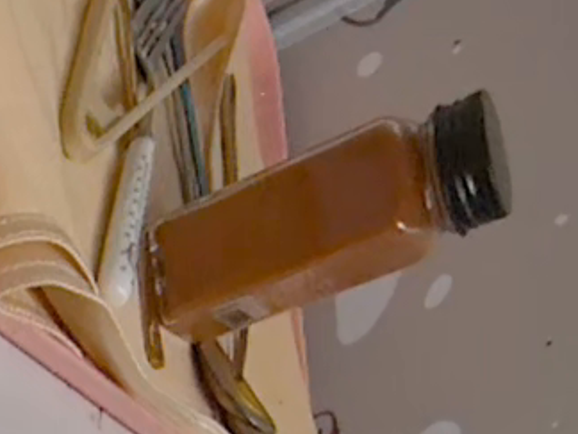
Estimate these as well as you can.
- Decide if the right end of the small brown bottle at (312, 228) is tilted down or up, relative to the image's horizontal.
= up
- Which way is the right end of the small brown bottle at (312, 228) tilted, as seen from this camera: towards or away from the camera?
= towards
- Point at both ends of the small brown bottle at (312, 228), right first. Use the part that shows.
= (502, 145) and (149, 298)
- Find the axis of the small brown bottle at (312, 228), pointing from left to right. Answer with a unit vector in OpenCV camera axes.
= (0.91, -0.32, -0.25)
